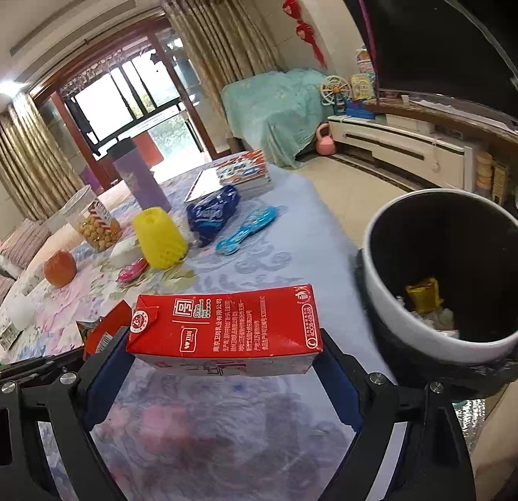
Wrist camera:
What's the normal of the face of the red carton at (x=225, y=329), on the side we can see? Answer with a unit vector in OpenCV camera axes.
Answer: [0.00, -0.65, -0.76]
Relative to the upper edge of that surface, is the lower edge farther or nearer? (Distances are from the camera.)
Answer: Nearer
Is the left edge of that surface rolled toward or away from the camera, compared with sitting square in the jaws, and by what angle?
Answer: 7° away
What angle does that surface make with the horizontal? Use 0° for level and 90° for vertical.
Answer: 22°
